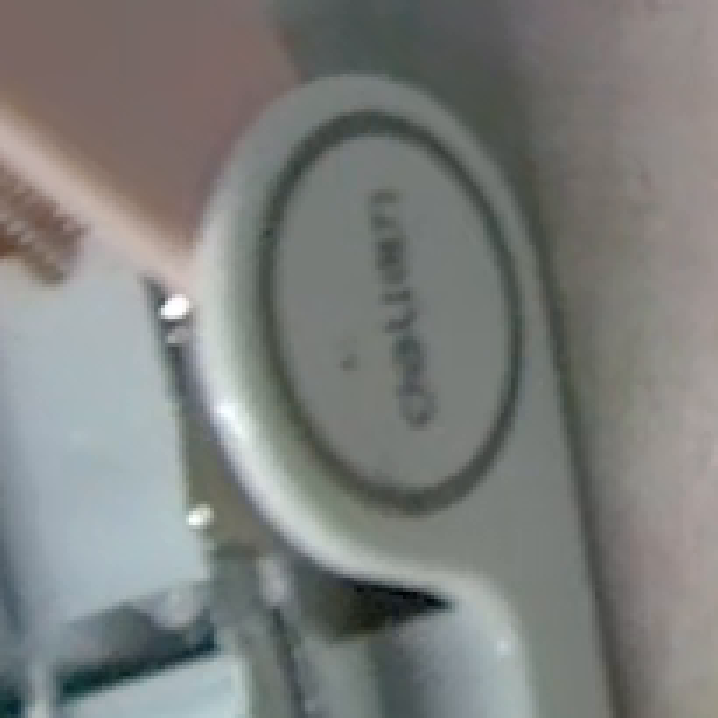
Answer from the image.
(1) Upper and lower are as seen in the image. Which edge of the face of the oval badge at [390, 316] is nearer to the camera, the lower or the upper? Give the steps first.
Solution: Normal (right, down, forward): x=0.74, y=-0.20, z=-0.65
Result: Lower
